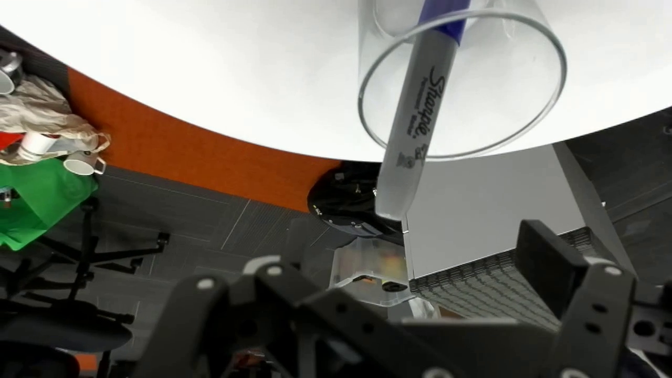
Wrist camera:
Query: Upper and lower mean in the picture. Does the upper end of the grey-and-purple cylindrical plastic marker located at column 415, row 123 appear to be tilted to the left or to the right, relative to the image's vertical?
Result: Right.
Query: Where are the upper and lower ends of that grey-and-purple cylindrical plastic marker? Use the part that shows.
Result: column 444, row 16 and column 389, row 218
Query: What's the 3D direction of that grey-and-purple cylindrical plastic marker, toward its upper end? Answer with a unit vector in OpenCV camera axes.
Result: (0.25, -0.96, -0.11)
